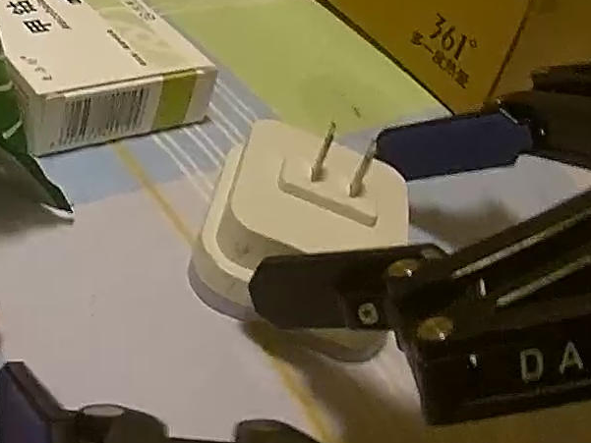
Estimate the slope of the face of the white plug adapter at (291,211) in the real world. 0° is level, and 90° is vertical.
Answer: 6 deg
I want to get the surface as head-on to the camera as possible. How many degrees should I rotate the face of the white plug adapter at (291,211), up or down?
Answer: Turn it 45 deg down
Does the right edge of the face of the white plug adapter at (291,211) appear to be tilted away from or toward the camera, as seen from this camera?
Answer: Away
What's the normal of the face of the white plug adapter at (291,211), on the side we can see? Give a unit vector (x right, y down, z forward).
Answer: (0.30, -0.67, -0.68)
